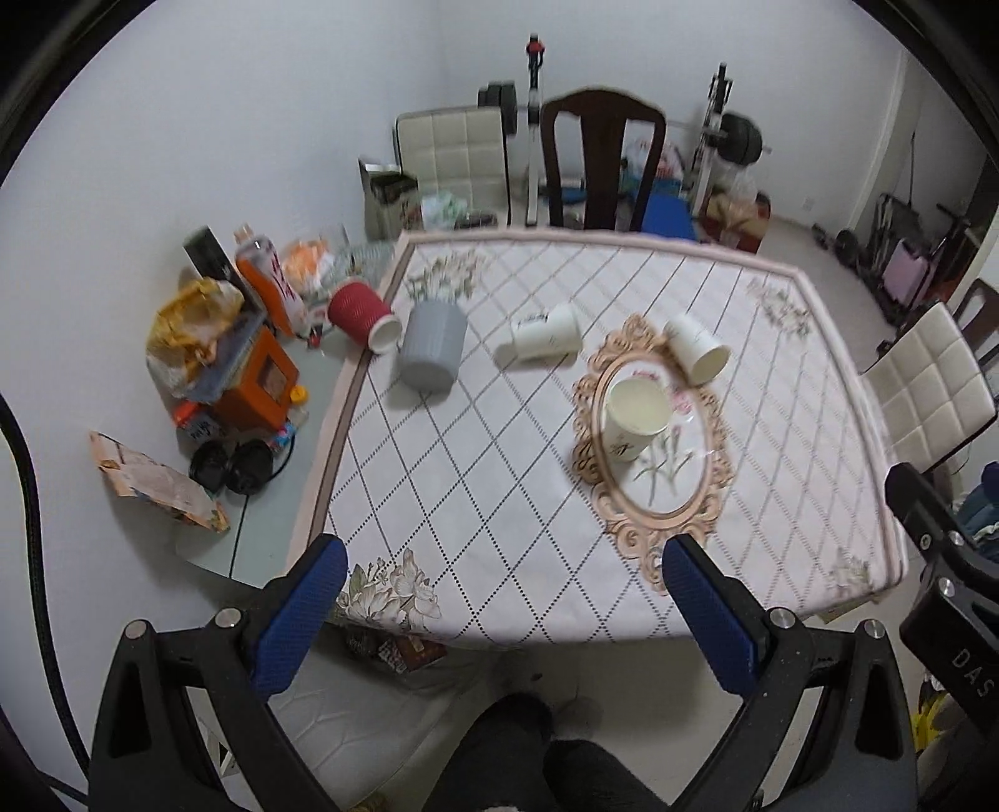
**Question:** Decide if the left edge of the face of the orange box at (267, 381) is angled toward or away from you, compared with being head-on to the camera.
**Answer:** Toward.

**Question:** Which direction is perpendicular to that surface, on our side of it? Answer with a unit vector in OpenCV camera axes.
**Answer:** (1.00, -0.04, -0.08)

